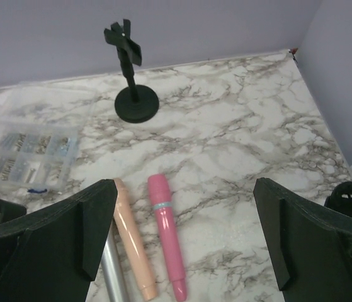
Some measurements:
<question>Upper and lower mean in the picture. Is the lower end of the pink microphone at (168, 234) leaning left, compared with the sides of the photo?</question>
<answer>No.</answer>
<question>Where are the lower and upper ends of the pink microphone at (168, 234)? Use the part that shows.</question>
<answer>(182, 301) and (156, 174)</answer>
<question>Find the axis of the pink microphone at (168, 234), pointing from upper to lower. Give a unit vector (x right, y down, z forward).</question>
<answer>x=0.21, y=0.91, z=-0.36</answer>
